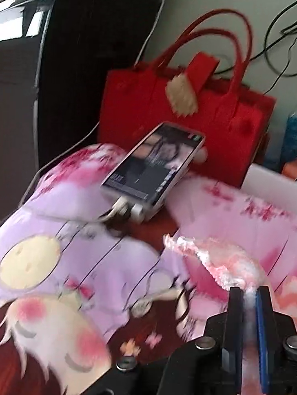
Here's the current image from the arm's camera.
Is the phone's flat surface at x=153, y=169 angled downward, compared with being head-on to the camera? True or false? false
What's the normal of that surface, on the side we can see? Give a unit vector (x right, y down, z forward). [0.00, -0.67, -0.75]
